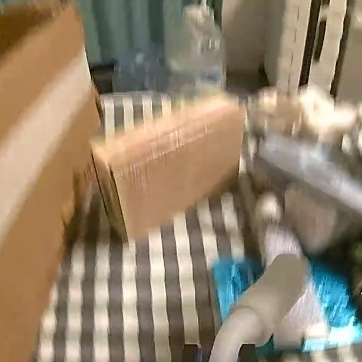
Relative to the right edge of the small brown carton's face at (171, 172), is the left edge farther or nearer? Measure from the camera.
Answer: Nearer
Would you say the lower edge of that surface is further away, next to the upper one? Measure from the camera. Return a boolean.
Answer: True
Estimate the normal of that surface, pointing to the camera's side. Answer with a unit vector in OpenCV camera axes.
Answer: [0.59, 0.50, -0.63]
